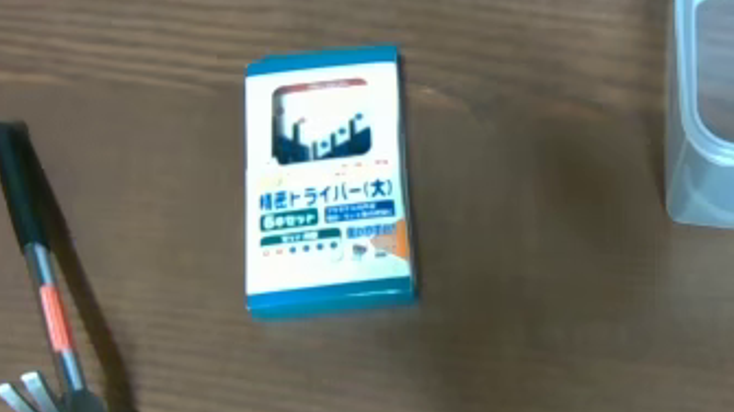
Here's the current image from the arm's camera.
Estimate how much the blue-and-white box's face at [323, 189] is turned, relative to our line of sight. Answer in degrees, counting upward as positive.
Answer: 27
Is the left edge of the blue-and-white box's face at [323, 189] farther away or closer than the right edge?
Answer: Farther away.
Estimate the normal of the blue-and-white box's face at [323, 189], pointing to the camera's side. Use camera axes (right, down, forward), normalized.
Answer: (-0.23, -0.42, -0.88)
